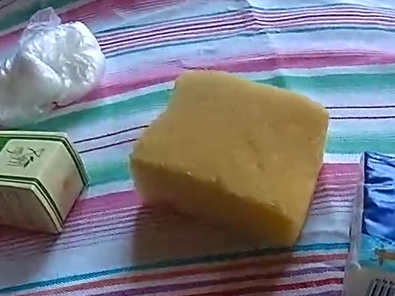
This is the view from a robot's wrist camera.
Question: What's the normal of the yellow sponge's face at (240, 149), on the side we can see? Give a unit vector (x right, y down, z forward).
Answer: x=-0.10, y=-0.65, z=-0.76

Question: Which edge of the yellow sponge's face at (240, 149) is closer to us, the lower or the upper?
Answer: lower

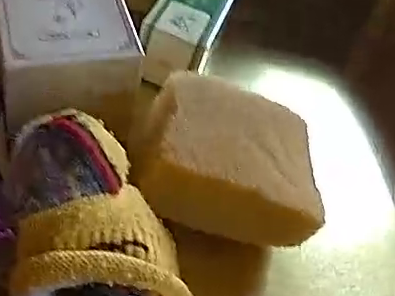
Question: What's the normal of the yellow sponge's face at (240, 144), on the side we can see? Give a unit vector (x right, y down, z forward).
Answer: x=0.33, y=-0.58, z=-0.75

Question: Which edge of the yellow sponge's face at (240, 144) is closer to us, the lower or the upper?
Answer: lower

